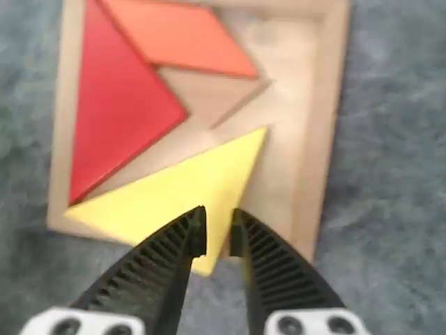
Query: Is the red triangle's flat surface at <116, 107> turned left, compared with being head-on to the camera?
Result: Yes
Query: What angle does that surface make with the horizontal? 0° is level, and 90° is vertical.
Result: 3°
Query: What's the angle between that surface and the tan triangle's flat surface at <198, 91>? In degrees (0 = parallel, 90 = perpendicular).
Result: 6°
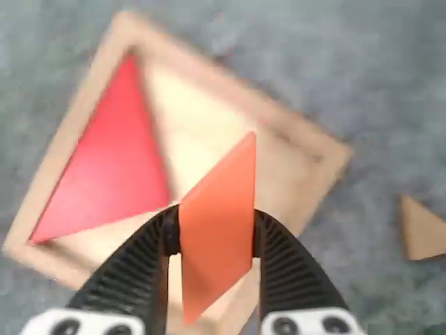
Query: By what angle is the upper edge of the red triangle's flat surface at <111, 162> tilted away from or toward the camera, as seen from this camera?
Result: 11° toward
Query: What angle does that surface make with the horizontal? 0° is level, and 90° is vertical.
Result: 1°
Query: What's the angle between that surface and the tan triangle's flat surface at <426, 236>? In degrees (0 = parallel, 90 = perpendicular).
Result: 4°
